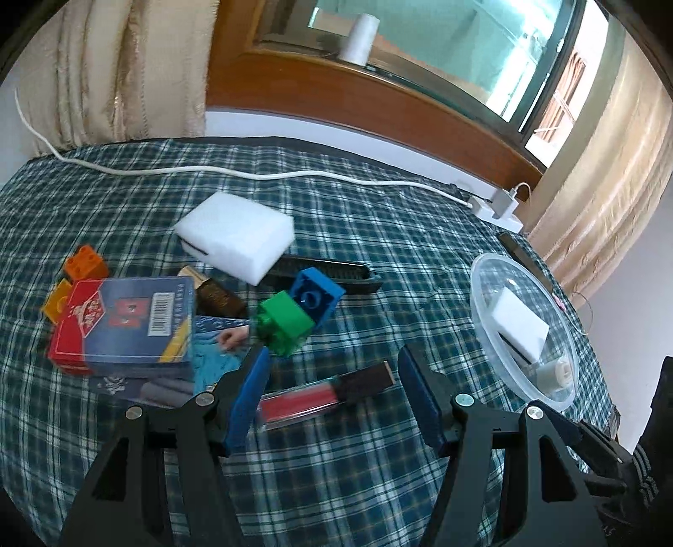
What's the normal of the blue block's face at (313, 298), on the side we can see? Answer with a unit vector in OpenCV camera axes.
(-0.35, 0.15, -0.92)

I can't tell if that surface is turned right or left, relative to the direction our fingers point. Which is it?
Left.

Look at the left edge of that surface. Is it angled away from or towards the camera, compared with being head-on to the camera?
Away from the camera.

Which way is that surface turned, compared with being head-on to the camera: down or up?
Down.

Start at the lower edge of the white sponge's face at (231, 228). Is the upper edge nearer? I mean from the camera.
No.

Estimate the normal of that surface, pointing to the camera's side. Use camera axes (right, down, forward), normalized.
(0.16, -0.61, -0.78)

